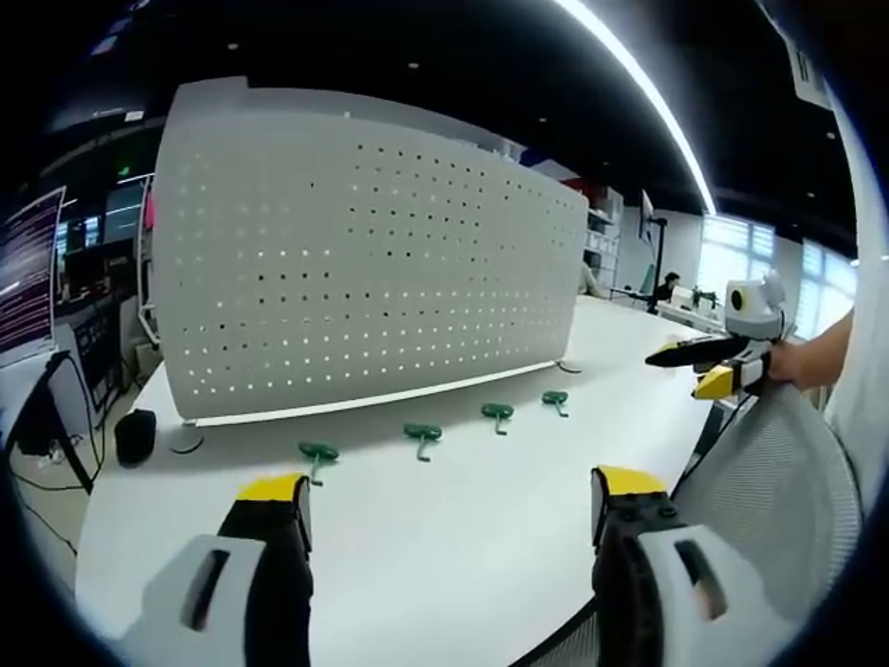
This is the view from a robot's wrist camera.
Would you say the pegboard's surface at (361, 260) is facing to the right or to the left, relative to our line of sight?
Right.

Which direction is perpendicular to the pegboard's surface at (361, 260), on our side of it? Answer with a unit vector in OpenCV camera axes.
x=0.52, y=0.30, z=-0.80

